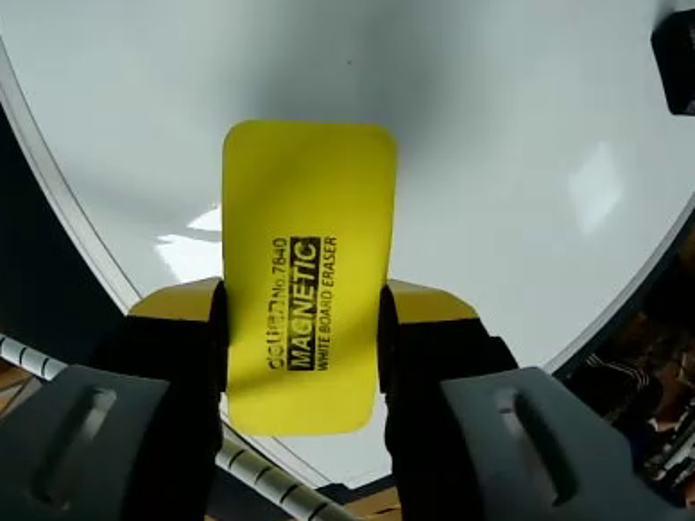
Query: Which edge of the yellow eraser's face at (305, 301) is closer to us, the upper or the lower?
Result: The upper edge
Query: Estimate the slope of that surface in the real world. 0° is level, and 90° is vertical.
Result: 5°
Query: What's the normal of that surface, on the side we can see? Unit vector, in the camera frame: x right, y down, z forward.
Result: [0.14, 0.30, -0.94]
